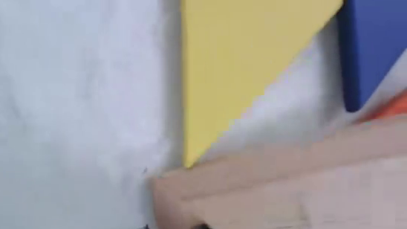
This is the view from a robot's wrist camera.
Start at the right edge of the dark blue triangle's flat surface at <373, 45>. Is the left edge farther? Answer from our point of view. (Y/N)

N

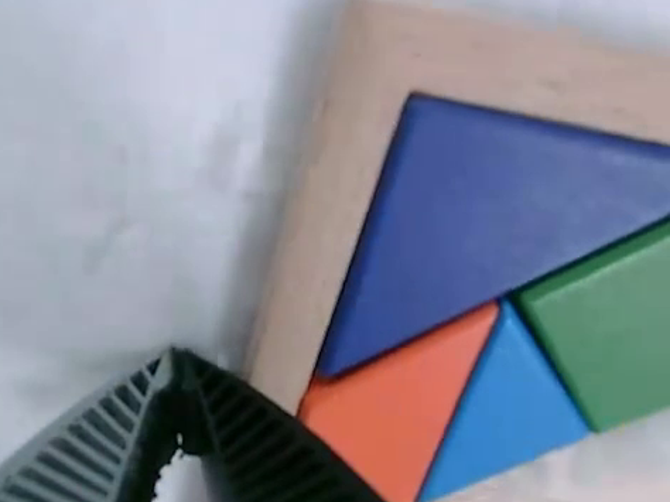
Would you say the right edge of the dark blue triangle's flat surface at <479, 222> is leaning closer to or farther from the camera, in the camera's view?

farther

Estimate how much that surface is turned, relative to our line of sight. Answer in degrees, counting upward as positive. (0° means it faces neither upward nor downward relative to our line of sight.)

-29

